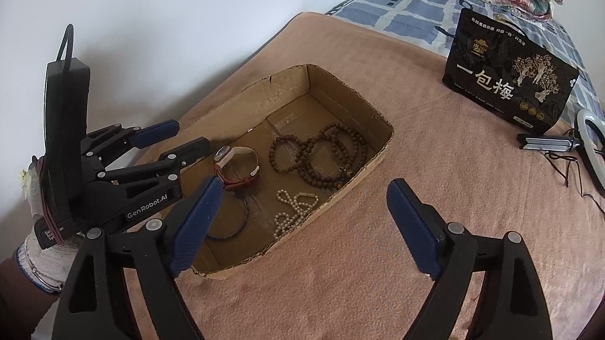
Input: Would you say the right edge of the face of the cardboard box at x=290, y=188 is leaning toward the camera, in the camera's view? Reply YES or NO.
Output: YES
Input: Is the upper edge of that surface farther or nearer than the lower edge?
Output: Farther
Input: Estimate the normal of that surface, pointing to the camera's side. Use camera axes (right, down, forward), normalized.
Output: x=-0.11, y=-0.43, z=-0.90
